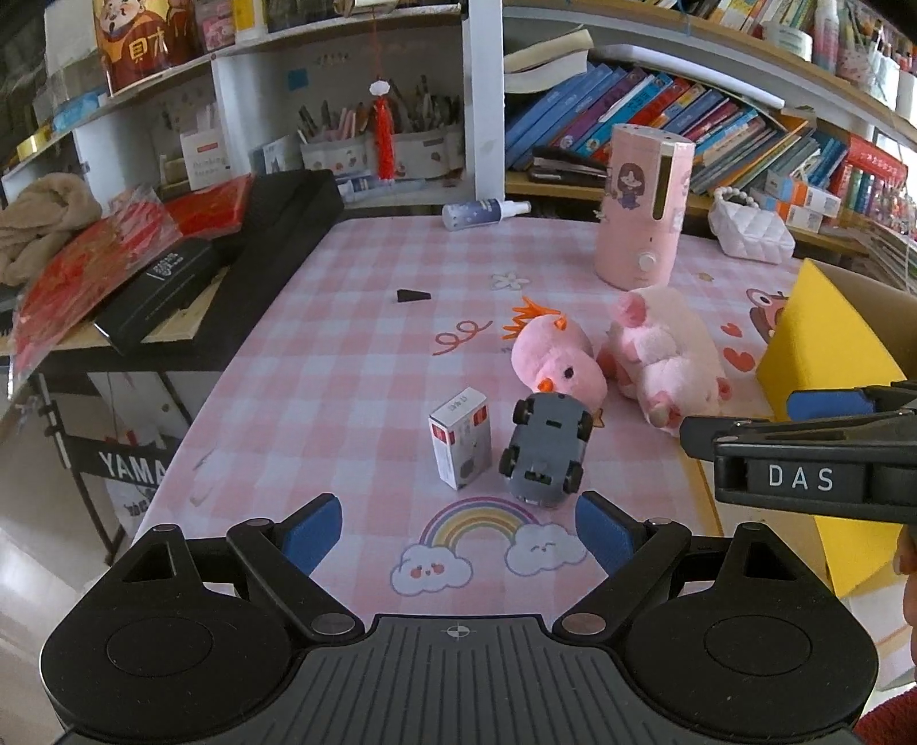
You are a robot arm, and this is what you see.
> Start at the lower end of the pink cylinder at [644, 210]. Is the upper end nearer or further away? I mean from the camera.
Nearer
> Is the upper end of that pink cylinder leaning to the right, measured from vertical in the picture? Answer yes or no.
Yes
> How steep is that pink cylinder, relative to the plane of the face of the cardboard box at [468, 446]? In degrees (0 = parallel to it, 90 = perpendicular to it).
5 degrees
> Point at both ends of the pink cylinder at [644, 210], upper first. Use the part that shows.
[656, 129] and [628, 291]
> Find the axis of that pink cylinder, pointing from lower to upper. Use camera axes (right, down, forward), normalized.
[-0.03, -0.75, -0.66]
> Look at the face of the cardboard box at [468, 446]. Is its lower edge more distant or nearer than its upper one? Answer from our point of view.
More distant
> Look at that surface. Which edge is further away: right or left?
Right
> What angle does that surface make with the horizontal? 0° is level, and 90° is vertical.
84 degrees
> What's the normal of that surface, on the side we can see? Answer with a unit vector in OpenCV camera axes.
[0.65, 0.42, -0.64]
